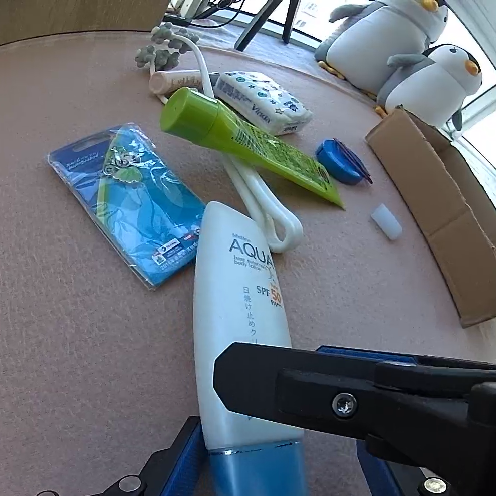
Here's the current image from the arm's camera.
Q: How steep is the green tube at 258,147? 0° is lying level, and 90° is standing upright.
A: 18 degrees
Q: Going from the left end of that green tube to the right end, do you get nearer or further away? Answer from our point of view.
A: Further away
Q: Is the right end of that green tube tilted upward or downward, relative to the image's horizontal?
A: Downward
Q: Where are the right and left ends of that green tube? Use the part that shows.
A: 348,199 and 164,106
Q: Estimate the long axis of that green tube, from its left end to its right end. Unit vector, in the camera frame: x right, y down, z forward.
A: [0.70, 0.14, 0.70]
